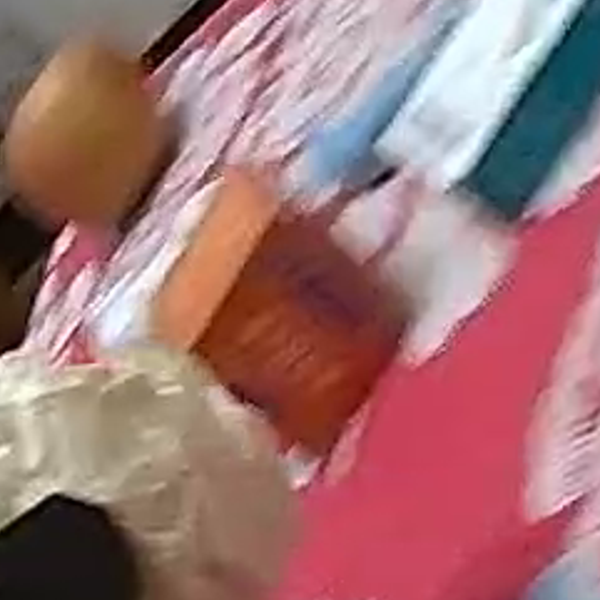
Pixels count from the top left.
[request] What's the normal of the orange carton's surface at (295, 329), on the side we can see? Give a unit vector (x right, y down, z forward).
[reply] (0.25, 0.28, -0.93)
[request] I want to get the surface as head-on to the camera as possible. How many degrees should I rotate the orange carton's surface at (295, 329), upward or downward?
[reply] turn it up by 18 deg
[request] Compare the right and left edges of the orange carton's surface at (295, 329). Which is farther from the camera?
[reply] right
